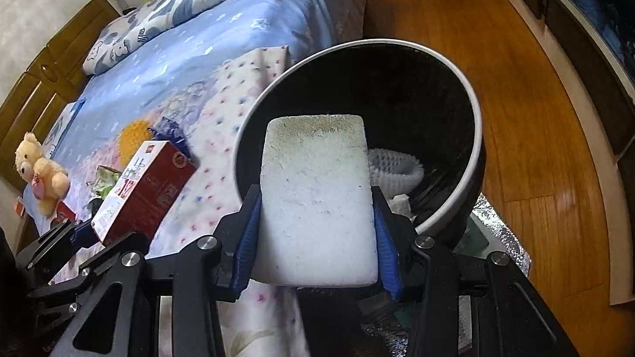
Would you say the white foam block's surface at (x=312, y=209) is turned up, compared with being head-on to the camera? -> Yes
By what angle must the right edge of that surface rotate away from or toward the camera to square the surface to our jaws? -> Turn it away from the camera by 8°
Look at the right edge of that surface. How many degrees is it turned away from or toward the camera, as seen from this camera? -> Toward by 8°
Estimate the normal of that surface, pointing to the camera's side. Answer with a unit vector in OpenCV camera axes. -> x=-0.12, y=-0.41, z=-0.91
